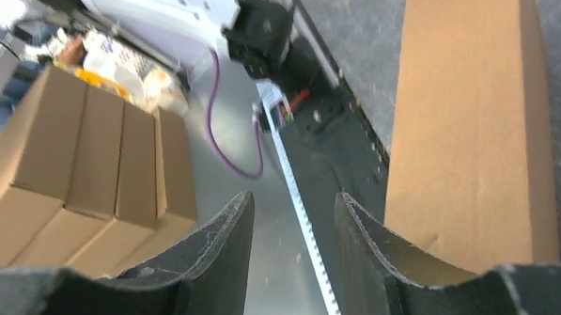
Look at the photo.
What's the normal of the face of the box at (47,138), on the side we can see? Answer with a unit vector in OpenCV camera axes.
(0.71, -0.60, -0.36)
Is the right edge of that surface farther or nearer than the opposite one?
farther
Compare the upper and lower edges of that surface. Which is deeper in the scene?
upper
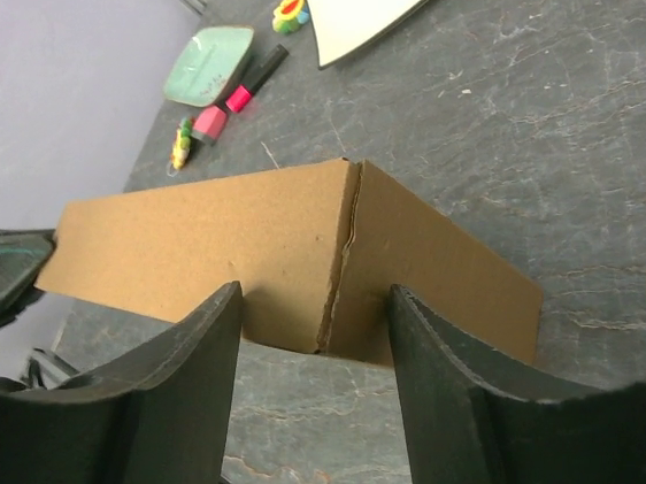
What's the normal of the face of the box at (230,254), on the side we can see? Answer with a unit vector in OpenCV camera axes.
(-0.64, -0.28, -0.71)
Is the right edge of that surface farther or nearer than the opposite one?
nearer
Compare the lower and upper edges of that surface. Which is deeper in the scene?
upper
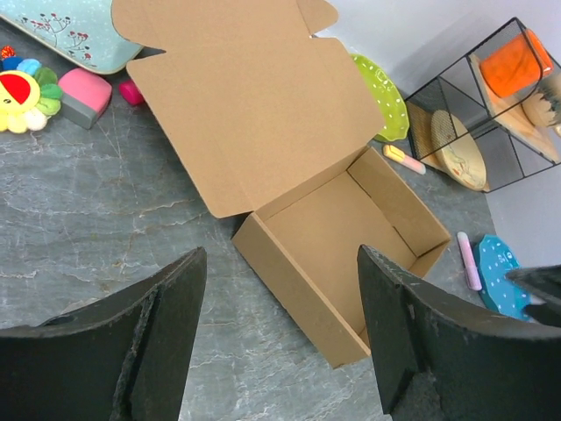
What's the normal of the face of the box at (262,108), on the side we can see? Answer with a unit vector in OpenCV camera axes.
(0.57, -0.24, -0.79)
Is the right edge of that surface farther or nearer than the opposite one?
farther
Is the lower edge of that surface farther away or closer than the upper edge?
closer
